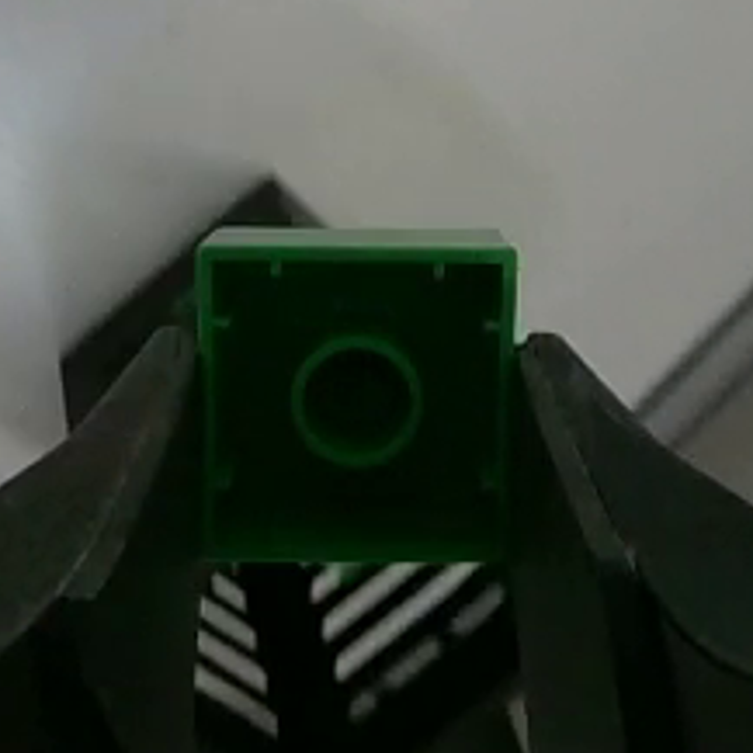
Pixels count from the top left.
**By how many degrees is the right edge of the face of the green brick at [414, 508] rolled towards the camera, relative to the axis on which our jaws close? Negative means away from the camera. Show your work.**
Normal (right, down, forward): (0.03, 0.20, -0.98)
Line between the fingertips: (1.00, -0.01, 0.00)
Result: -2

